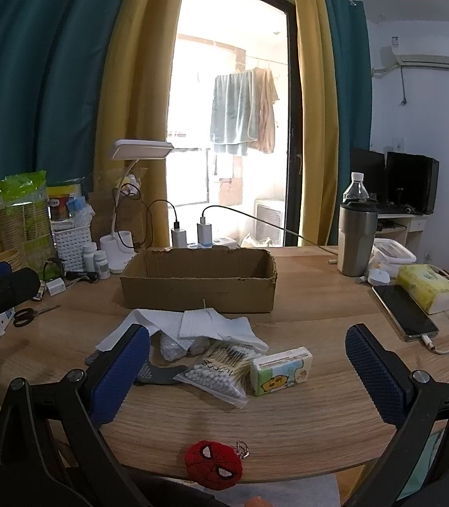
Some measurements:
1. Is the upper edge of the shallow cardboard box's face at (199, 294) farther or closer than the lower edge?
closer
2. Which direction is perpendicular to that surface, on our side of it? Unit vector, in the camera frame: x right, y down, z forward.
x=-0.06, y=0.50, z=-0.86
